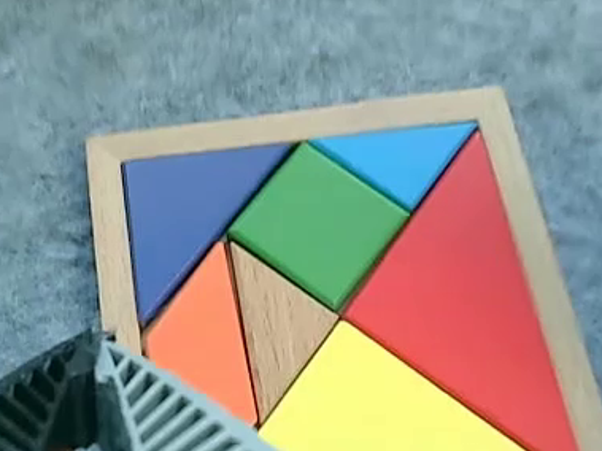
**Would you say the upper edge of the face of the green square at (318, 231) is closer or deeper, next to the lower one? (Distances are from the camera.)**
deeper

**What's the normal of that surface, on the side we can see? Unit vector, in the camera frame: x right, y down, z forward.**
[0.14, -0.38, -0.91]

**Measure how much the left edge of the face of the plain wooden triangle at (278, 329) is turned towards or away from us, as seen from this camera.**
towards us by 7 degrees

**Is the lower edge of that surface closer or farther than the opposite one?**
closer

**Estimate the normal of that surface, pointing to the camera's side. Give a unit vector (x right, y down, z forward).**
[0.15, -0.37, -0.92]

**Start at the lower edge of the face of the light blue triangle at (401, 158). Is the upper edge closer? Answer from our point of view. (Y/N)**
N

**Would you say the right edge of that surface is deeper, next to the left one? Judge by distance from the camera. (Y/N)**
Y

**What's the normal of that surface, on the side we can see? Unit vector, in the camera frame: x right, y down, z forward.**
[0.14, -0.39, -0.91]

